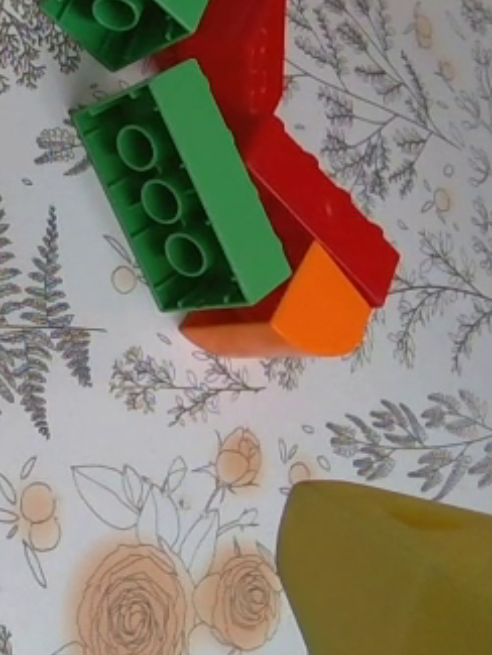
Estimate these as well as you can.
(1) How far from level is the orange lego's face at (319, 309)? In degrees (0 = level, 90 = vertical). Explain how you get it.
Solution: Normal (right, down, forward): x=0.74, y=-0.07, z=-0.67
Up: x=0.76, y=-0.06, z=-0.65
Result: 1°
